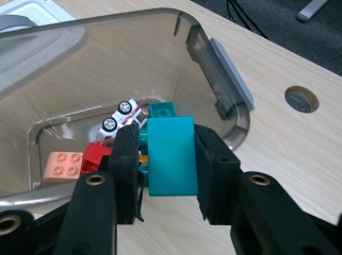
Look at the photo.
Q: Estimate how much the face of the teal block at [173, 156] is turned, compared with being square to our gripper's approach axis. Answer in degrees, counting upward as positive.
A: 36
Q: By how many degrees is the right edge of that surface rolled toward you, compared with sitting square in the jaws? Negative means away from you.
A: 3
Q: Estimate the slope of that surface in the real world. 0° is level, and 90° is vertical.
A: 11°
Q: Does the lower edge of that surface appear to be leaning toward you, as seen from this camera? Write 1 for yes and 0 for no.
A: 1
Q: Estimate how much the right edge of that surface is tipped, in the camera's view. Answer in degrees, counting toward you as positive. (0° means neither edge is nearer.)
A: -5
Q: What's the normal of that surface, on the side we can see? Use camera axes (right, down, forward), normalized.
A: (0.07, -0.30, -0.95)
